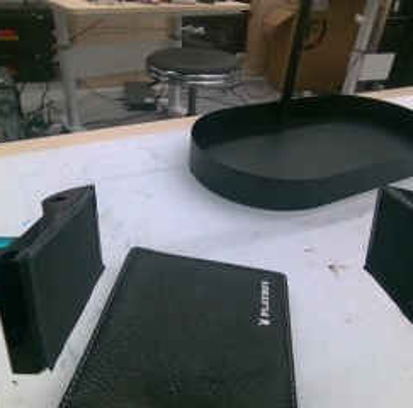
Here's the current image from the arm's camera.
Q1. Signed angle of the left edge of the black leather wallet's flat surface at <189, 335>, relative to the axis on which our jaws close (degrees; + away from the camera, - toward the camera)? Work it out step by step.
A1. Normal (right, down, forward): [0.09, -0.82, -0.56]
Line between the fingertips: [1.00, 0.00, 0.01]
Result: -5

